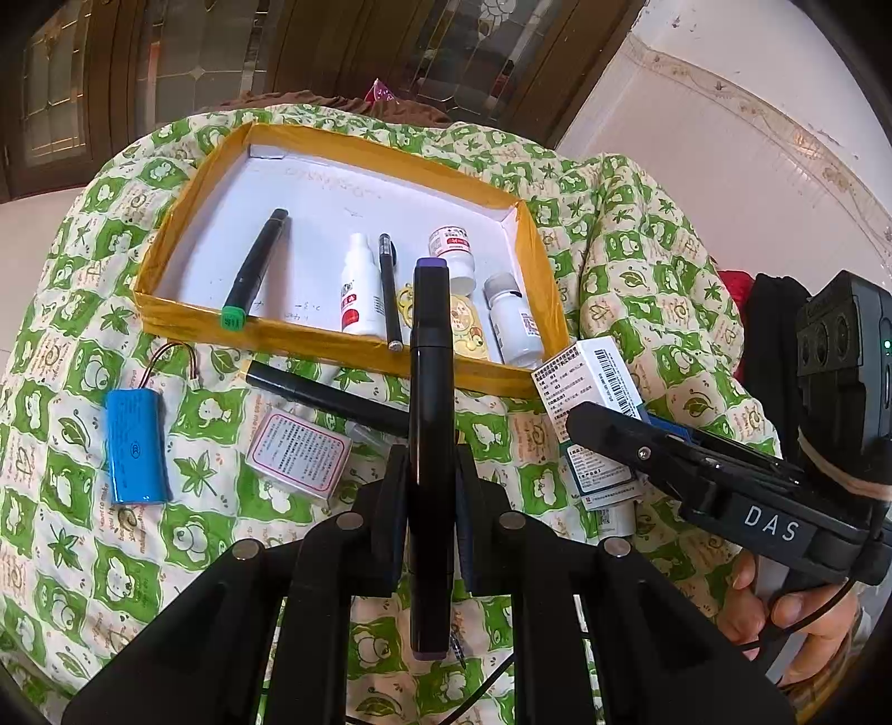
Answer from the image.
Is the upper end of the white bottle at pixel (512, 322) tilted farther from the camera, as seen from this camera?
yes
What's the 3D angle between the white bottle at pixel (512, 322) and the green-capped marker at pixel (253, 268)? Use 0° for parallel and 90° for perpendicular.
18°
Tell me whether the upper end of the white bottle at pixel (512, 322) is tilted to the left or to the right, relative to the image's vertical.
to the left
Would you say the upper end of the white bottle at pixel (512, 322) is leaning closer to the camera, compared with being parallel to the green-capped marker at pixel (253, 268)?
yes
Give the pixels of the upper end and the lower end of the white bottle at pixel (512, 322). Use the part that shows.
(494, 274) and (528, 371)
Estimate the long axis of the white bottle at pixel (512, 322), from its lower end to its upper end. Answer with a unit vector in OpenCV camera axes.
[-0.20, -0.89, 0.41]
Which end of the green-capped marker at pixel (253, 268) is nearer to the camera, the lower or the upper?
the lower end
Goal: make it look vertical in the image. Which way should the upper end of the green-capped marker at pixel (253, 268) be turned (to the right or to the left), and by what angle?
turn it 24° to the left
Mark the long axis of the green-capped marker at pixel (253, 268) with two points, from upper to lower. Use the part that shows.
(282, 208) and (228, 330)
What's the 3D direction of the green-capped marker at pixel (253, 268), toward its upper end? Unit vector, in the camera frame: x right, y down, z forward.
[-0.21, -0.72, 0.66]
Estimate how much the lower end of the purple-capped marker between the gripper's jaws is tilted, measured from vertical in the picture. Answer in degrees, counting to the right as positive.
0
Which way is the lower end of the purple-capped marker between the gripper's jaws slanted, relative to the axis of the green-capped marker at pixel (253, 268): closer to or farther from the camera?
farther from the camera
